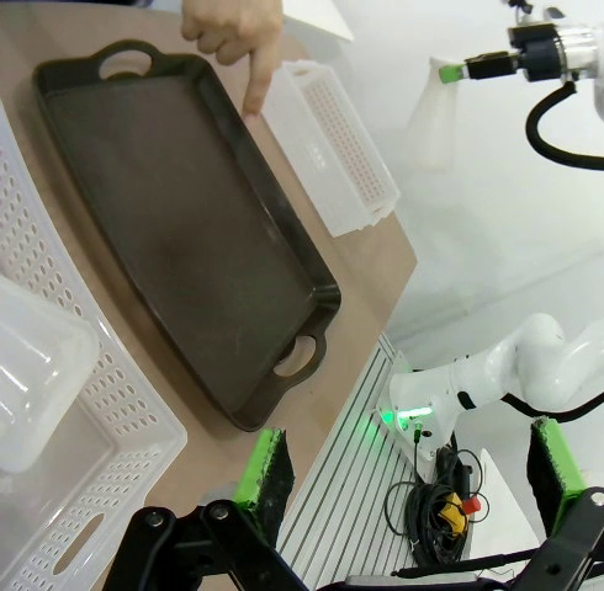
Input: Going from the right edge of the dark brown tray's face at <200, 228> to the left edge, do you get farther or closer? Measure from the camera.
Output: Closer
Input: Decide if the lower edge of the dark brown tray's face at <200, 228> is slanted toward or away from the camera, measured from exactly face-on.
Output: Toward the camera
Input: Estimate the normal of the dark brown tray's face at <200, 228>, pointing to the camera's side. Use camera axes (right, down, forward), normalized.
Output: x=0.76, y=-0.35, z=-0.54
